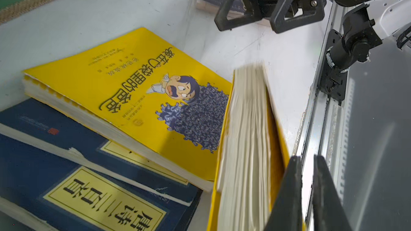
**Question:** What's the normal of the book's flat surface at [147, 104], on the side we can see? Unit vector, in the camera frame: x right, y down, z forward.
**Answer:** [0.31, -0.51, -0.80]

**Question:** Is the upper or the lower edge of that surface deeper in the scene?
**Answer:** The upper edge

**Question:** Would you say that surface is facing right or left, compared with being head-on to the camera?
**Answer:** Right

